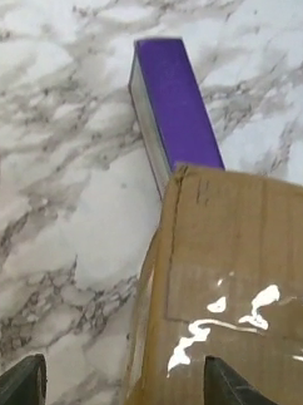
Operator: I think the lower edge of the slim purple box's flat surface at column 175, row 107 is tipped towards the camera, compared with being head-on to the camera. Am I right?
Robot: Yes.
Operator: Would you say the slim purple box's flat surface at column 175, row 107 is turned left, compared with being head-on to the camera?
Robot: No.
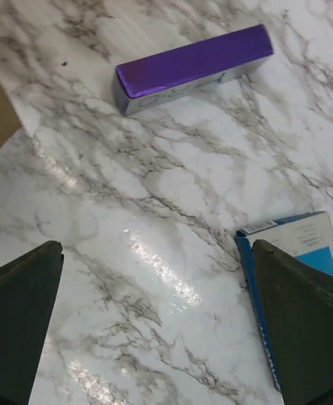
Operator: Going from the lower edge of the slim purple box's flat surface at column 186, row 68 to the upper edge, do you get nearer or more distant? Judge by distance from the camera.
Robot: More distant.
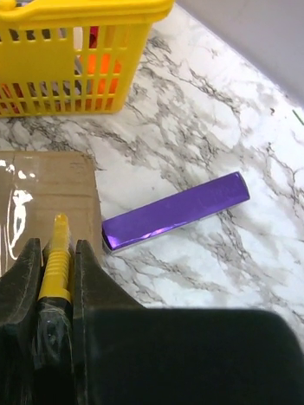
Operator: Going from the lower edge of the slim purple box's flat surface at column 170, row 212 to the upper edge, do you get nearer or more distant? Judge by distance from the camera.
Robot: More distant.
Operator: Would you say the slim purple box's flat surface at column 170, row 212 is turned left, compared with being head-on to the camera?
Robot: No.
